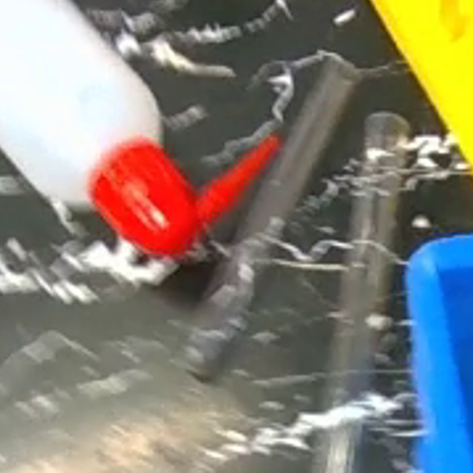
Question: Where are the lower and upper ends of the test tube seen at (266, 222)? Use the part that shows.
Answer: (191, 373) and (346, 62)

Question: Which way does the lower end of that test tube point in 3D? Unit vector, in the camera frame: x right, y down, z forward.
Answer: [-0.45, 0.82, -0.35]

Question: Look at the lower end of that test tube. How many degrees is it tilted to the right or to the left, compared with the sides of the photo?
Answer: 27° left

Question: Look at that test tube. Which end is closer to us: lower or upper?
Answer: lower

